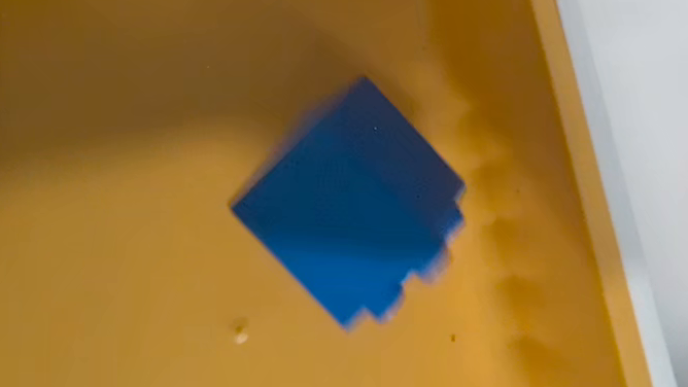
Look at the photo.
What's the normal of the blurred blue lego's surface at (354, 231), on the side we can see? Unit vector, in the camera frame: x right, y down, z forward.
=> (-0.10, -0.08, -0.99)
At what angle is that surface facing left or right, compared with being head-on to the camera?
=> 5 deg left.
